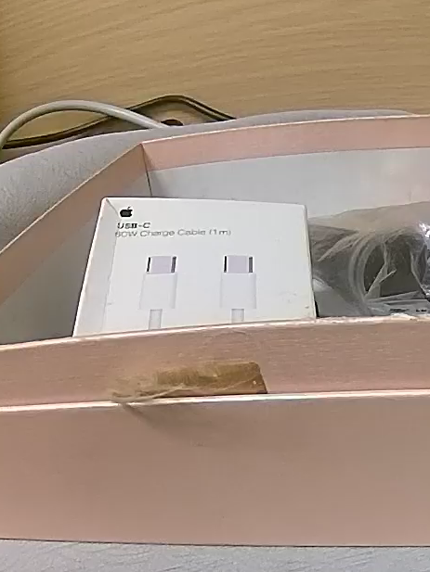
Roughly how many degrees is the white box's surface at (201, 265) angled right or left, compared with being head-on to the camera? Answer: 1° right
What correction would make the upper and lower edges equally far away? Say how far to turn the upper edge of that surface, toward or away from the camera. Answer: Turn it 48° toward the camera
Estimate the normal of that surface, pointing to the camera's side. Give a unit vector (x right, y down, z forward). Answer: (0.02, -0.72, -0.69)
